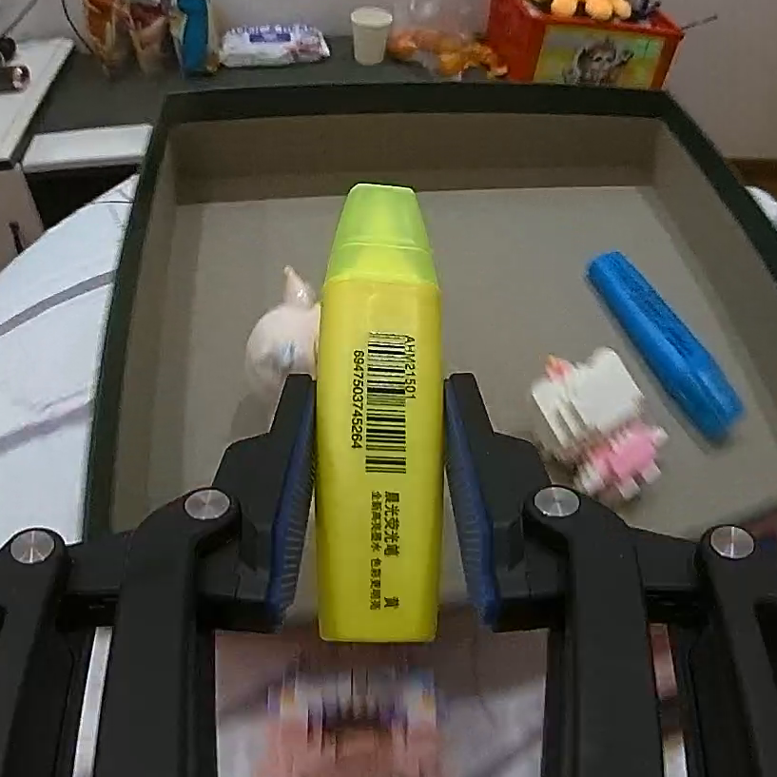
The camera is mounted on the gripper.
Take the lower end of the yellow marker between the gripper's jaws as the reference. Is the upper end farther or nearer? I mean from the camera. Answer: farther
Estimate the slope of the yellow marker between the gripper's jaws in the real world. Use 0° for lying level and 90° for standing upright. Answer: 10°
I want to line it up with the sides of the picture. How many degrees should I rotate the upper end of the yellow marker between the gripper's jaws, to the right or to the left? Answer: 0°
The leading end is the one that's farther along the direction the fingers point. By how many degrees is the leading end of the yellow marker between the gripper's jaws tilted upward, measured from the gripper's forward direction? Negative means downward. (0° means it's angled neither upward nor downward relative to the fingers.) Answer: 41
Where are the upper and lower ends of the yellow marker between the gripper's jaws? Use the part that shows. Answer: (x=381, y=184) and (x=381, y=641)
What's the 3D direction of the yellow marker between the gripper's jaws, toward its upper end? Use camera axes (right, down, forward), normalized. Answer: x=-0.01, y=-0.94, z=0.34
